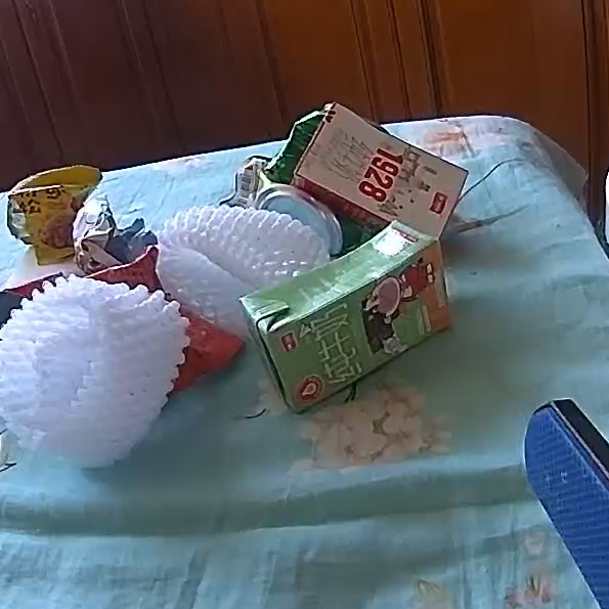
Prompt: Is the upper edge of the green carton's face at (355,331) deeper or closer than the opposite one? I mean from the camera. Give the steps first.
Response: Normal (right, down, forward): x=0.46, y=0.43, z=-0.78
Result: closer

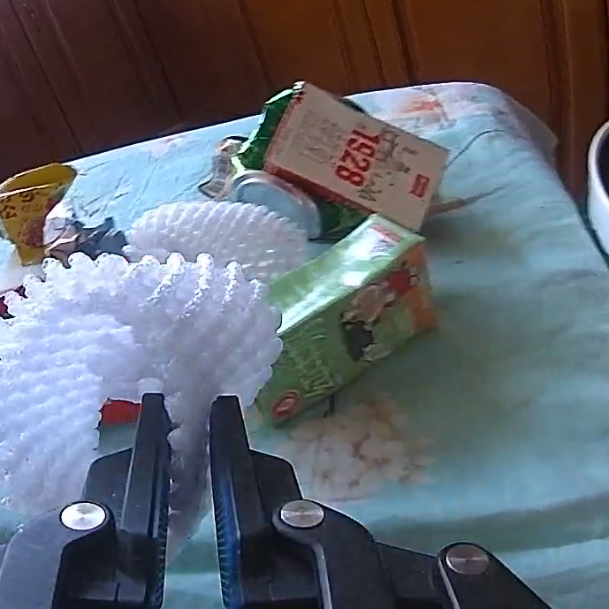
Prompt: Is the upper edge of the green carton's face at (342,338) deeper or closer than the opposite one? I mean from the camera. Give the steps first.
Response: Normal (right, down, forward): x=0.48, y=0.50, z=-0.72
Result: closer

